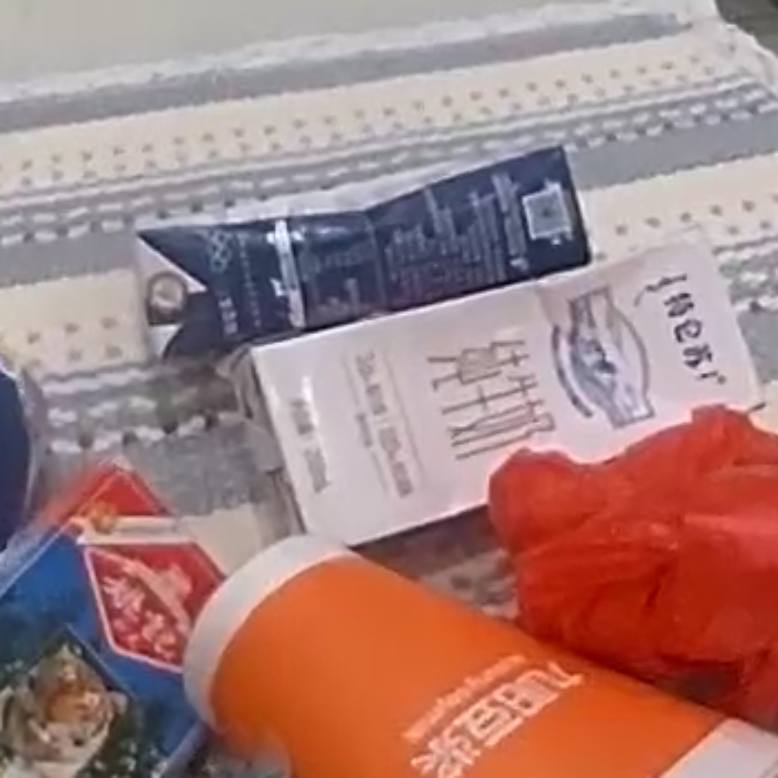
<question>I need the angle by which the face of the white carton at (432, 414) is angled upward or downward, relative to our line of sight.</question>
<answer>8° up.</answer>
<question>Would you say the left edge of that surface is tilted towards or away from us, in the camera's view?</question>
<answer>Towards.</answer>
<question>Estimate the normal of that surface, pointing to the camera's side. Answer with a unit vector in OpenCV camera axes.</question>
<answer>(0.35, -0.14, -0.93)</answer>
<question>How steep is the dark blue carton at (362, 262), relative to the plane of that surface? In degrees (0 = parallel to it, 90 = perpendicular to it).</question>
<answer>14°.</answer>
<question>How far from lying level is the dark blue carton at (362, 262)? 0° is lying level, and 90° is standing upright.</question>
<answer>3°.</answer>
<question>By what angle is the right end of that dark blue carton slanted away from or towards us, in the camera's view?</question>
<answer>9° away.</answer>
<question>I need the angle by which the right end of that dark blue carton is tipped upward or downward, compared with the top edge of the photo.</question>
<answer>13° up.</answer>
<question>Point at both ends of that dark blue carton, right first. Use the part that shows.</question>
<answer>(581, 208) and (142, 312)</answer>
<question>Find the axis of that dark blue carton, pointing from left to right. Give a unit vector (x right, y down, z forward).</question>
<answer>(0.96, -0.26, 0.14)</answer>
